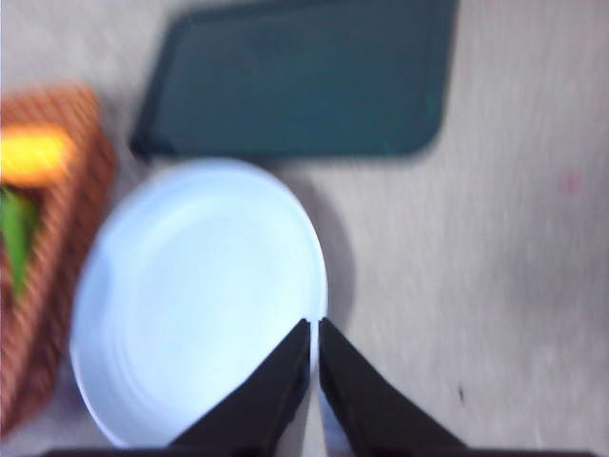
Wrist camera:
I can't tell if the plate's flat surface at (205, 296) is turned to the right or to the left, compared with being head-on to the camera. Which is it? Left
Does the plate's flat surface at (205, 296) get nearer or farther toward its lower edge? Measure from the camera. Nearer
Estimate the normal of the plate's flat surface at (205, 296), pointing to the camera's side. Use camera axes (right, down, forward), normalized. (-0.39, -0.30, -0.87)
